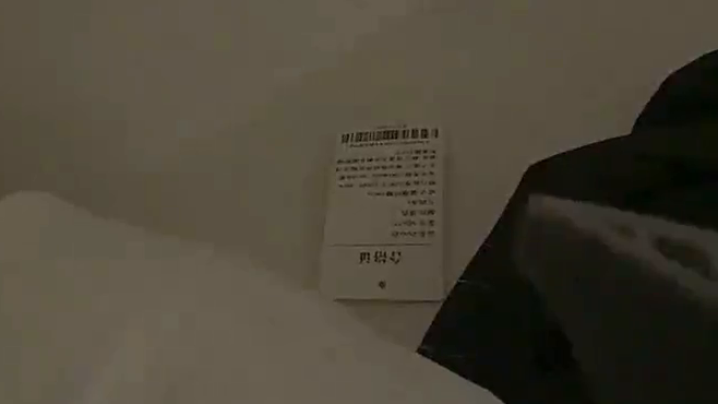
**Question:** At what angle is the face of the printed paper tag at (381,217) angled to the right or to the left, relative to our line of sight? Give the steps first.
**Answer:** Normal (right, down, forward): x=-0.17, y=-0.67, z=-0.73
Result: To the left by 12 degrees

